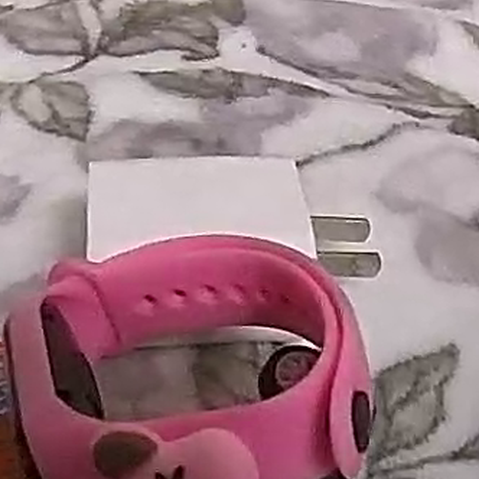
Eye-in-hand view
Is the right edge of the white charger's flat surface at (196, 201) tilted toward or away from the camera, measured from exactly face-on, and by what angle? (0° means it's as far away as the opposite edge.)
2 degrees away from the camera
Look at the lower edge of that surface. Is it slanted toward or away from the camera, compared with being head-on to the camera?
Toward the camera
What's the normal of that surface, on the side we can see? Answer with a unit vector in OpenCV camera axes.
[0.06, -0.78, -0.62]
